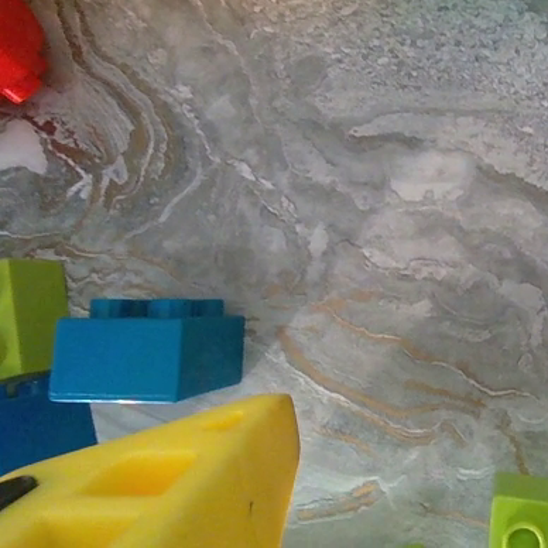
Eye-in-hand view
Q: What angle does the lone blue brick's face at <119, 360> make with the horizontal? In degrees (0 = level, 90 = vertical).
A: 3 deg.
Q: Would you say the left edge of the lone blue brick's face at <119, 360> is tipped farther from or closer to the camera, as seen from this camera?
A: Farther from the camera.
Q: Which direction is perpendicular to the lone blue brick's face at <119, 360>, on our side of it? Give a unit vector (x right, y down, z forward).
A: x=-0.36, y=-0.07, z=-0.93
